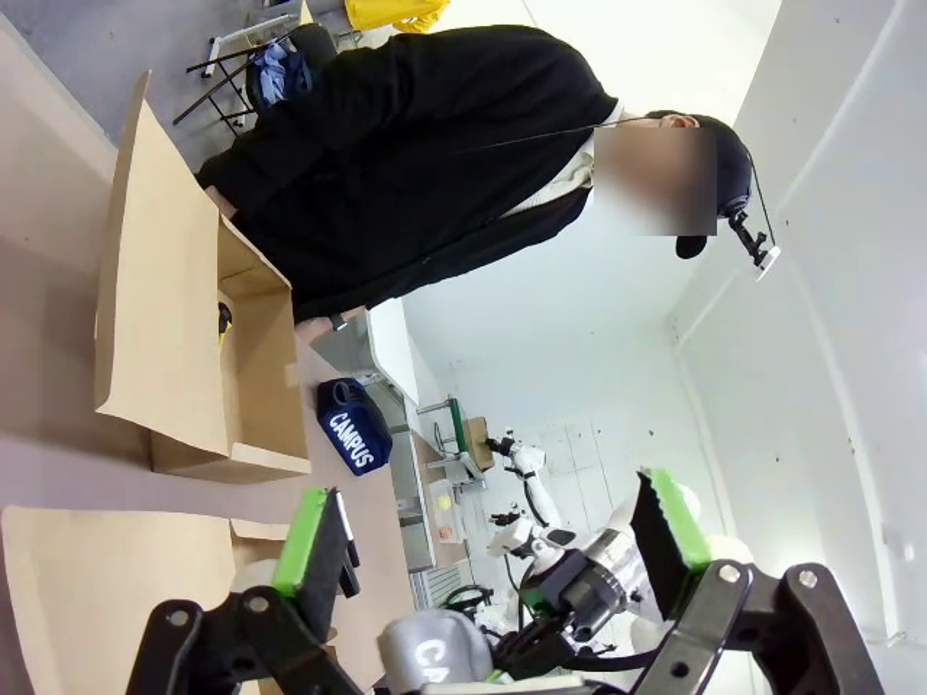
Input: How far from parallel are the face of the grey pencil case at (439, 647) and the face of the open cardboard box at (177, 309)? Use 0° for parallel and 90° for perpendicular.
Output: 78 degrees
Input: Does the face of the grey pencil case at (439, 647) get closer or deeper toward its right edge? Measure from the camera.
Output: deeper
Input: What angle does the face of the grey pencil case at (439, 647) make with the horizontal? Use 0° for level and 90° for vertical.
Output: 65 degrees
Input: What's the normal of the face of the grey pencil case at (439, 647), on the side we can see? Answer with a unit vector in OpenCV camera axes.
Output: x=0.27, y=-0.45, z=-0.85
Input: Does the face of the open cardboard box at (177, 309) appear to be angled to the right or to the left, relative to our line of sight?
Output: right
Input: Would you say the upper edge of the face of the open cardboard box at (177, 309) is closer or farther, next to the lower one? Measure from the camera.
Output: farther
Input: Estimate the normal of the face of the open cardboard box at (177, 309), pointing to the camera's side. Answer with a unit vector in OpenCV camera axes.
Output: x=0.97, y=-0.17, z=0.15
